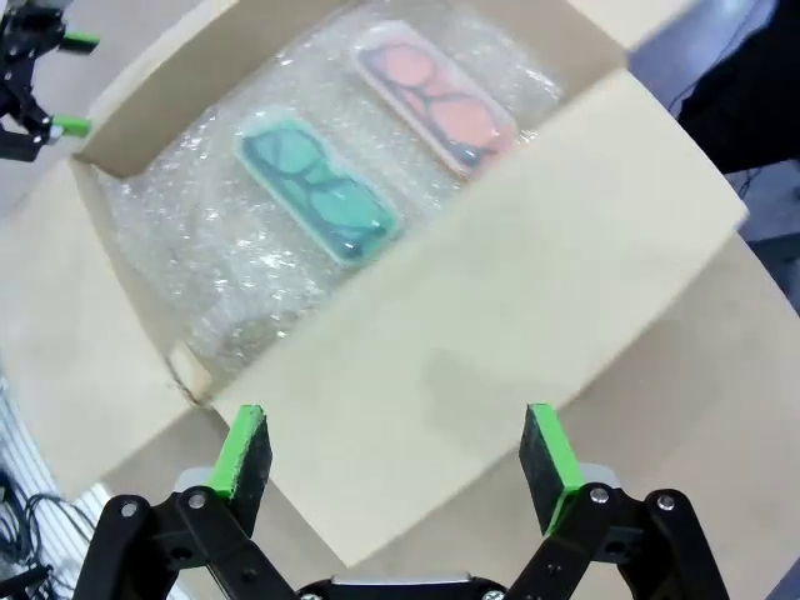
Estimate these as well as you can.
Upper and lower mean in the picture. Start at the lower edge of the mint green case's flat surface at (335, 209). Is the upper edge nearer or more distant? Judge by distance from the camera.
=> More distant
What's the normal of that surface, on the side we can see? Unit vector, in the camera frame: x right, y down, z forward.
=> (0.07, -0.25, -0.97)
